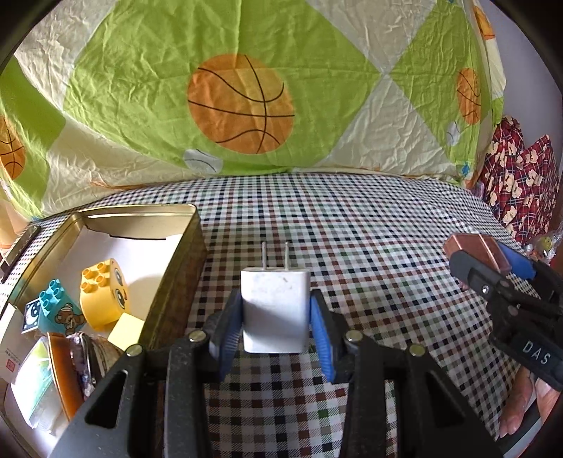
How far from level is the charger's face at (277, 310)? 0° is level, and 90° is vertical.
52 degrees

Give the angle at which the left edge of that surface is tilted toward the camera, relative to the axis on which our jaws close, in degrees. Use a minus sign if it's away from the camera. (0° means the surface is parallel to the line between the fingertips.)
-3

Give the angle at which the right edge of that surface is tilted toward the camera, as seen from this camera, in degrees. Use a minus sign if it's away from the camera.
2

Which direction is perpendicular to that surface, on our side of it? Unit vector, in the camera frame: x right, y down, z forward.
[-0.01, -0.02, -1.00]

